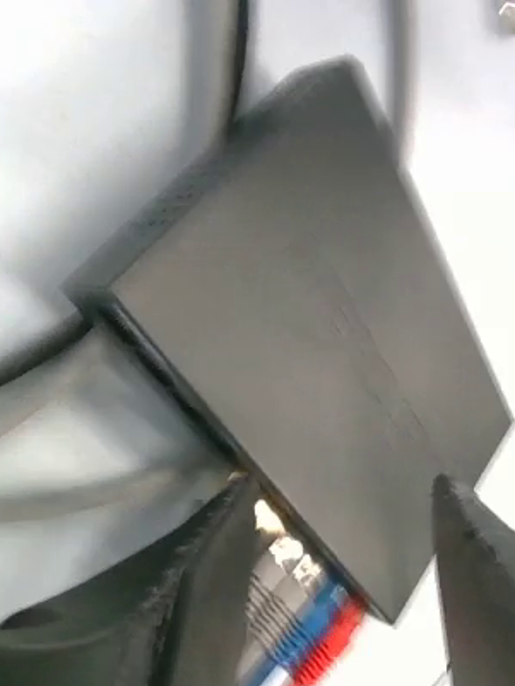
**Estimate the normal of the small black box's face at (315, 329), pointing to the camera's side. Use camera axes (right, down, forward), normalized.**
x=0.62, y=0.09, z=-0.78

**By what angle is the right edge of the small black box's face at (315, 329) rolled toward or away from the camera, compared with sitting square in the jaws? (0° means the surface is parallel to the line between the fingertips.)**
46° away

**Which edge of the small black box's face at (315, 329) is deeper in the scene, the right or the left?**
right

